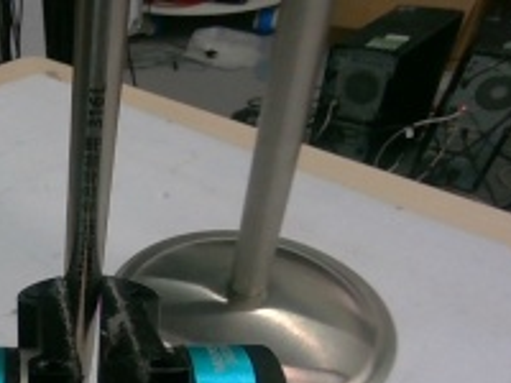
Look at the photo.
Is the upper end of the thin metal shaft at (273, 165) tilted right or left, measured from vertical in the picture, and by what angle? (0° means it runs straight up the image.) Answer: 12° right
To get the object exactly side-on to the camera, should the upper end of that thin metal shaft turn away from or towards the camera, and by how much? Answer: Turn it 31° away from the camera
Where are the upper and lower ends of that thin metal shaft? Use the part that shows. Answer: (307, 1) and (243, 307)
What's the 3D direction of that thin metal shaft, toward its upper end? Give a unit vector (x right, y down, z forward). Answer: [0.12, -0.84, -0.52]
